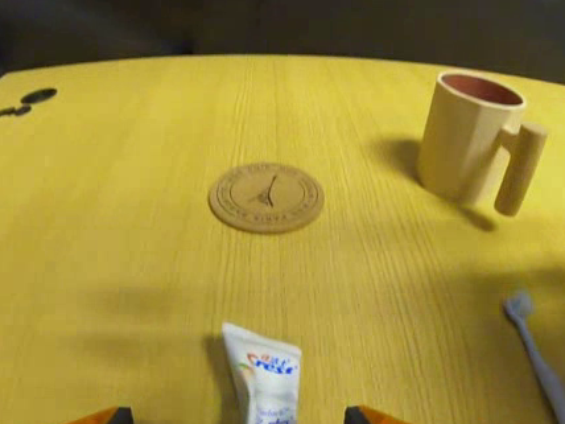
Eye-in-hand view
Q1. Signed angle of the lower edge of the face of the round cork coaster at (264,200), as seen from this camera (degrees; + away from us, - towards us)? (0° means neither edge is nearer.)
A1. -50

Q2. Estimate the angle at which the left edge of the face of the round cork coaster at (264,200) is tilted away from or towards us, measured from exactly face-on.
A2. 2 degrees towards

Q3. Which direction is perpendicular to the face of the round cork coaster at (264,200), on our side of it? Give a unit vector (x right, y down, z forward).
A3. x=0.05, y=-0.74, z=-0.67

